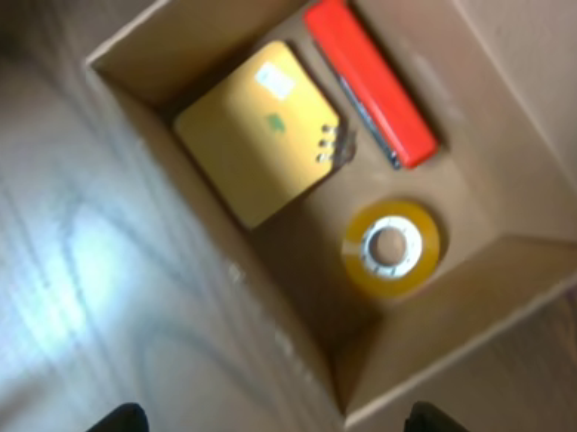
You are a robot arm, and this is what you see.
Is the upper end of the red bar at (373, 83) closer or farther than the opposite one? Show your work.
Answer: Ends: upper (315, 4); lower (426, 159)
Axis, lower to upper (right, down, forward): [-0.56, -0.82, 0.11]
Result: Farther
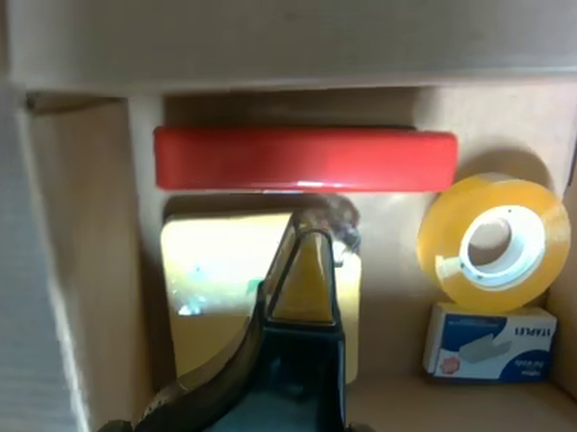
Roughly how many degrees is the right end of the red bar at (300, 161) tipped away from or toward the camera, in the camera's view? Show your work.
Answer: Ends: right (456, 161); left (155, 161)
Axis, left to right (right, down, forward): [1.00, 0.01, 0.03]
Result: 3 degrees away
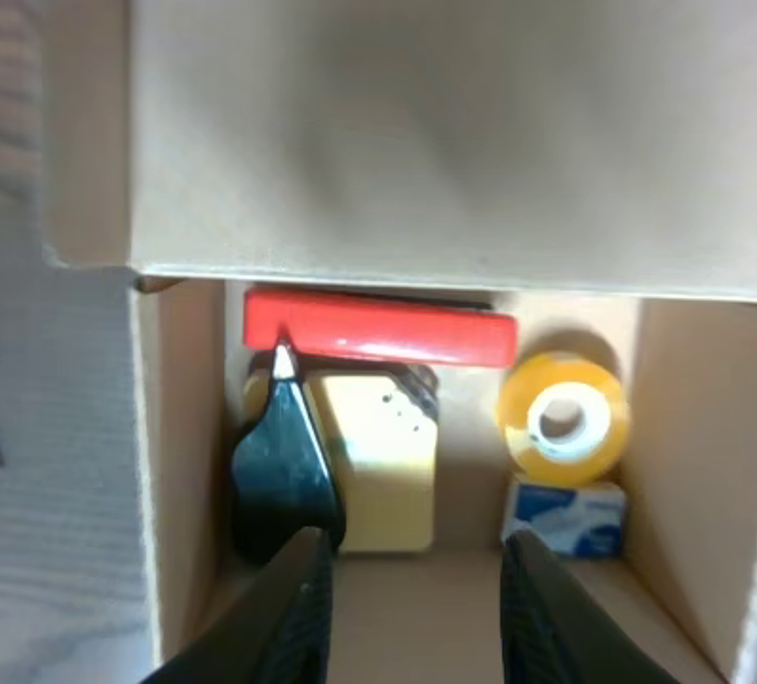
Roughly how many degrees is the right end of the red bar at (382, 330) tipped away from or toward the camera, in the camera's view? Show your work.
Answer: Ends: right (517, 347); left (244, 314)
Axis, left to right (right, down, forward): [0.99, 0.12, -0.03]
Result: 2 degrees toward
